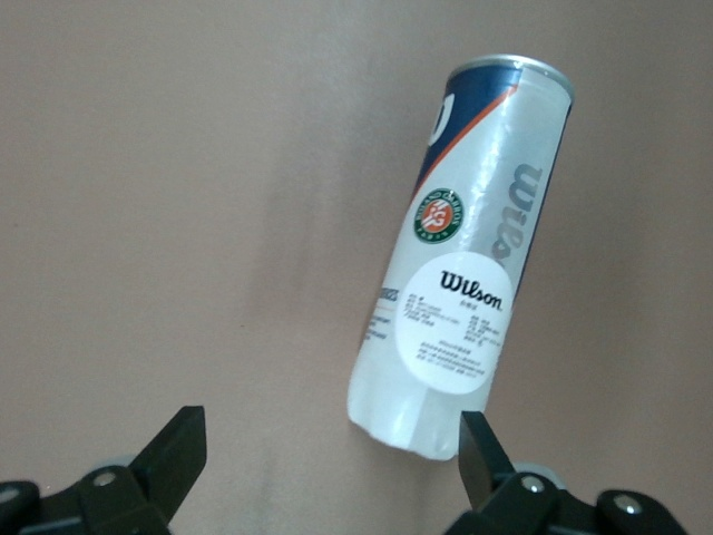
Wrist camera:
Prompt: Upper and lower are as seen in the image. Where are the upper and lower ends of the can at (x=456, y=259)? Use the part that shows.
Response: (x=516, y=55) and (x=399, y=449)

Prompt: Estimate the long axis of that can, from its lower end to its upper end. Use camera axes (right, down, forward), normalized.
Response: (0.30, -0.95, 0.08)

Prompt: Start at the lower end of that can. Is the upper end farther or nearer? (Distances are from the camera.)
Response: Farther

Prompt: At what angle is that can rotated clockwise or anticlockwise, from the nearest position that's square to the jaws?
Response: Clockwise by 19 deg

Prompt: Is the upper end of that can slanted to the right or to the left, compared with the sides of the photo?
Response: To the right

